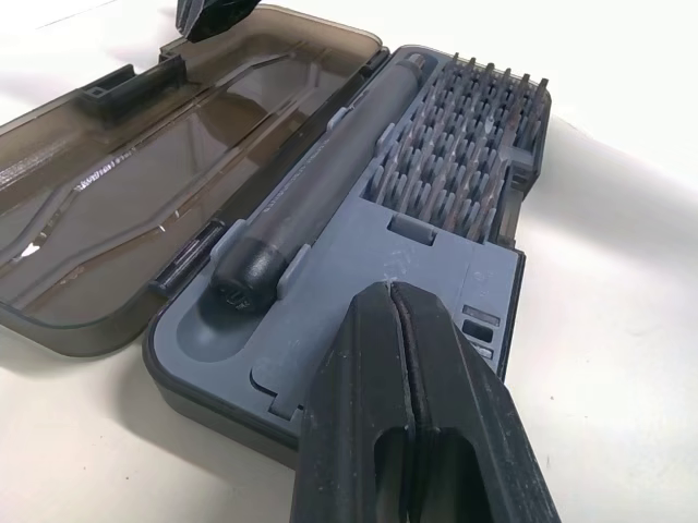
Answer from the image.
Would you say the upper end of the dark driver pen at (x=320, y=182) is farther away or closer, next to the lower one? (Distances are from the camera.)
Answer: farther away
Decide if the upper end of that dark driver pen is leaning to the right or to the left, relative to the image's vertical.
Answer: right
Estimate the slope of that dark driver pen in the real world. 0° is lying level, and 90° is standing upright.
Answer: 2 deg
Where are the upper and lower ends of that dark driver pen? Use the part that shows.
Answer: (x=418, y=53) and (x=228, y=303)
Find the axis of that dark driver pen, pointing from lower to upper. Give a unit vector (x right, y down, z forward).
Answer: x=0.36, y=-0.65, z=0.67
